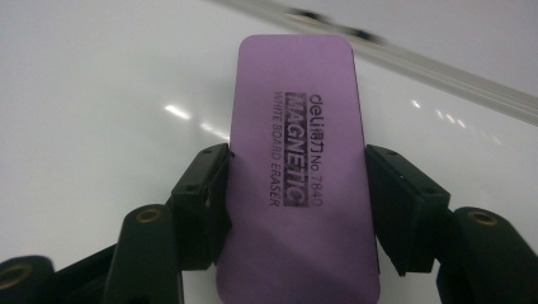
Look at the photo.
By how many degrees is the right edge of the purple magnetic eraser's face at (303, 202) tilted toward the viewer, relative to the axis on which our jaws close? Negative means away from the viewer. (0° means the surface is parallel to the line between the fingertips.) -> 3
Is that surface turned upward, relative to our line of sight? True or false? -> True.
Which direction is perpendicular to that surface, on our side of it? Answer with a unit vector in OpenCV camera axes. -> x=-0.05, y=-0.33, z=-0.94
